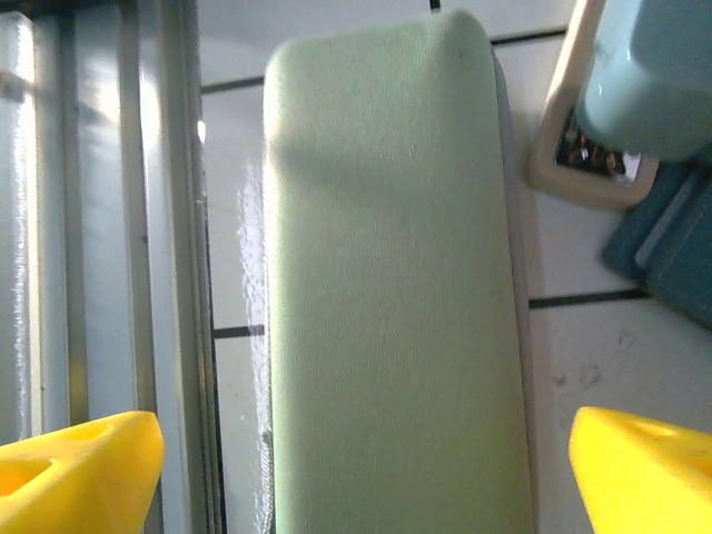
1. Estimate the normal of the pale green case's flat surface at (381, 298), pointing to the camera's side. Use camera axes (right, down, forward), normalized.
x=-0.09, y=-0.12, z=-0.99
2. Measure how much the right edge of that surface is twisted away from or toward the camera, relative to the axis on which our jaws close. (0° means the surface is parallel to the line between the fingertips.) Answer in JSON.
{"direction": "toward", "degrees": 4}
